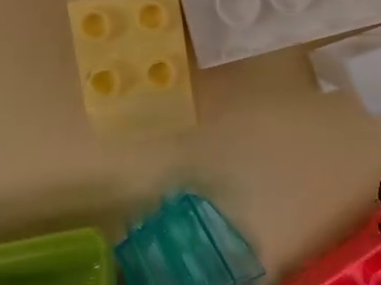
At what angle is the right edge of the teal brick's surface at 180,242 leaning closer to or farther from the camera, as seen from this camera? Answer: 2 degrees farther
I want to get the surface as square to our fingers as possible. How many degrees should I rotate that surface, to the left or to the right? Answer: turn it 1 degree left
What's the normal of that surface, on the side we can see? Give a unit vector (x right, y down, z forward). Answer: x=0.05, y=-0.07, z=-1.00
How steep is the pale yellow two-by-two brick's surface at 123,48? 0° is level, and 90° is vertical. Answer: 6 degrees
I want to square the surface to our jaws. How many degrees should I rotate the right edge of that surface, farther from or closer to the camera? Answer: turn it 2 degrees farther from the camera
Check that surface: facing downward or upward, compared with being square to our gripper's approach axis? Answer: up
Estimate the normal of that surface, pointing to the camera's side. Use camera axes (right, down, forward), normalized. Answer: x=0.00, y=0.26, z=-0.96
